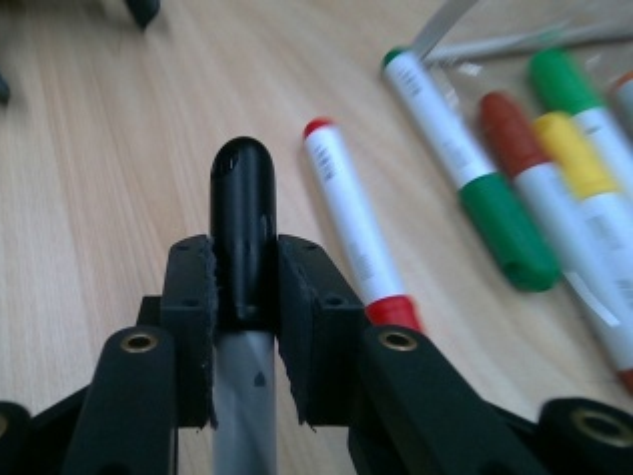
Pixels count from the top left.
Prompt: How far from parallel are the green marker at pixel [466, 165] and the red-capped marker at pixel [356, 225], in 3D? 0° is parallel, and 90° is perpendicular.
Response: 2 degrees

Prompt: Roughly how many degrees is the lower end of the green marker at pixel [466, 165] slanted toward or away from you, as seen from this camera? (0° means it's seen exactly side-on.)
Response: 31 degrees toward me

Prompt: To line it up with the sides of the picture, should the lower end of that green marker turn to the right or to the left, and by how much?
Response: Turn it 32 degrees to the left

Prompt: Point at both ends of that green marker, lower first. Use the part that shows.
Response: [544, 290] and [393, 50]

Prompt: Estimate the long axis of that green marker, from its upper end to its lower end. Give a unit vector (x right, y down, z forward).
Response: x=0.29, y=0.84, z=-0.46

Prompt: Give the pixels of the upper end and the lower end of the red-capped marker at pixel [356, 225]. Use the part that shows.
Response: [316, 119] and [397, 336]

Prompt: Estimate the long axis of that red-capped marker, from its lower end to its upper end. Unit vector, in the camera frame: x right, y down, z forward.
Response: x=-0.26, y=-0.84, z=0.47

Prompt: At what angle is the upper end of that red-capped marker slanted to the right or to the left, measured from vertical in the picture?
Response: 21 degrees to the left

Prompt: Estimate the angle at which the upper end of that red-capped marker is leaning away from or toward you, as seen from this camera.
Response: 30 degrees away from me

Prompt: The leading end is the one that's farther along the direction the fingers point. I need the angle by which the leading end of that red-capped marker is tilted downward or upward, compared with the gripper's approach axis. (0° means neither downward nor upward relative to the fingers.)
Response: 41 degrees upward

